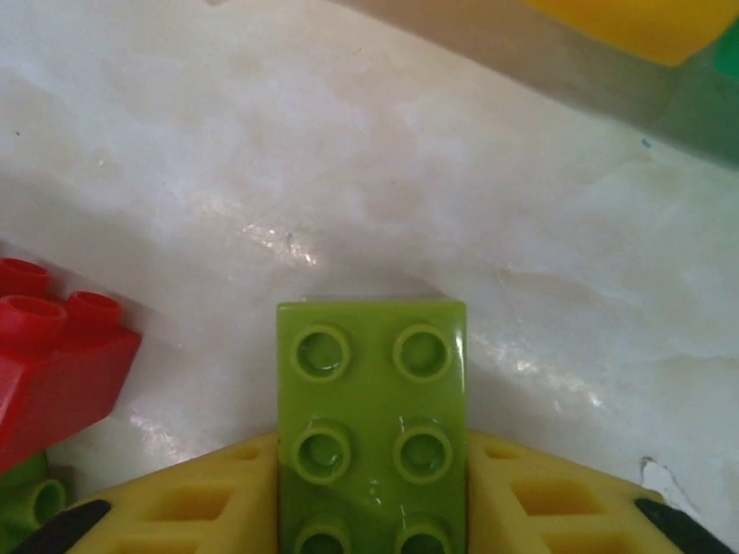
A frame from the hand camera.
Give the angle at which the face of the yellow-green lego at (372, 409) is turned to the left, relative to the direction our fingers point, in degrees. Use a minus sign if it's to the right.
1
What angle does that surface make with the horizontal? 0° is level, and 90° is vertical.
0 degrees
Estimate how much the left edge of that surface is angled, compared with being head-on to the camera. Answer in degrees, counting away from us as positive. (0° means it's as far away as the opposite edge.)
1
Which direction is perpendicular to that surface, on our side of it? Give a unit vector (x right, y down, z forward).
[-0.02, 0.02, -1.00]
